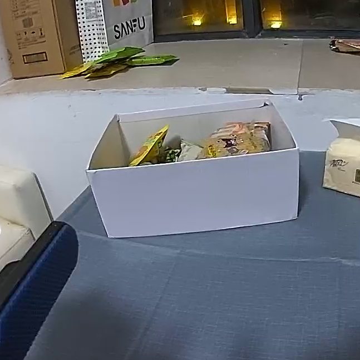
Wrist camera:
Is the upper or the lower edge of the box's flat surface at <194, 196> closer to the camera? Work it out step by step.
Normal (right, down, forward): (-0.02, 0.55, -0.84)
Result: the upper edge

